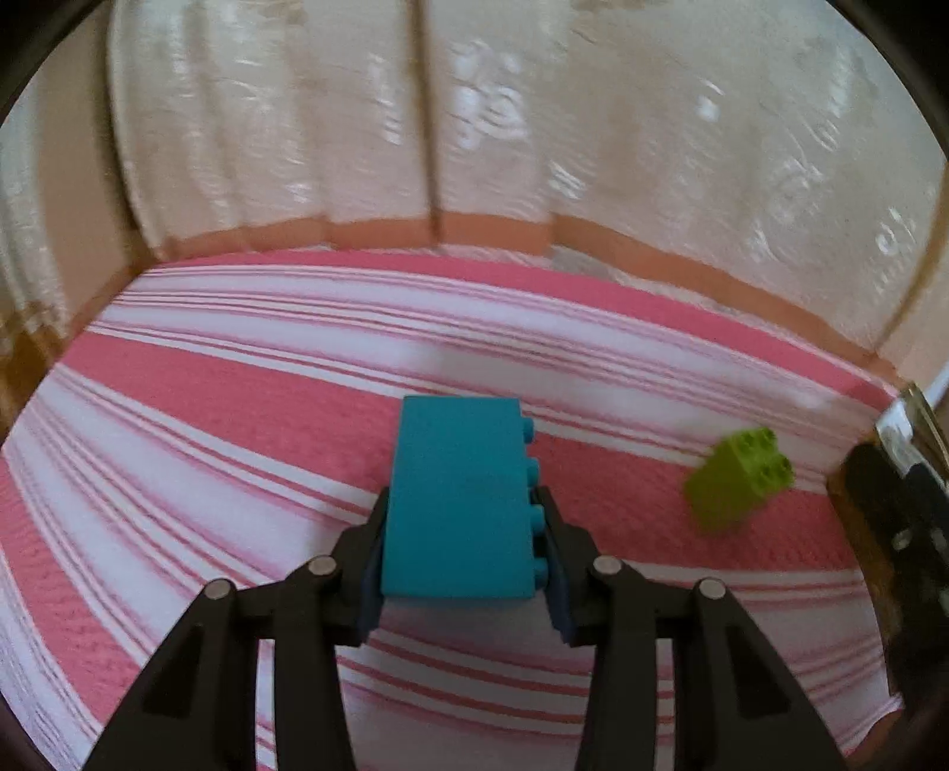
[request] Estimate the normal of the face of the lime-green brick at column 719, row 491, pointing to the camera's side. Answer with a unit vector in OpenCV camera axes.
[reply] x=-0.98, y=0.05, z=-0.19
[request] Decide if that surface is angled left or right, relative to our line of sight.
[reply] Left.
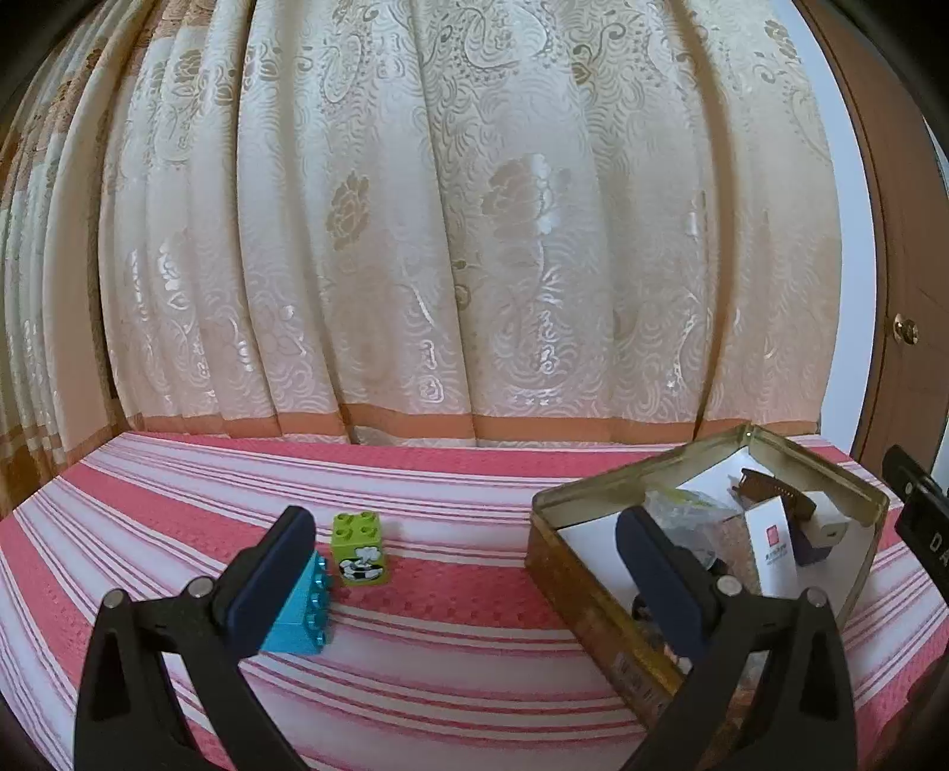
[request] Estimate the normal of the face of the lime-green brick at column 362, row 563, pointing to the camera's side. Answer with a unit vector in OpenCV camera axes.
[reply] x=0.25, y=0.26, z=-0.93
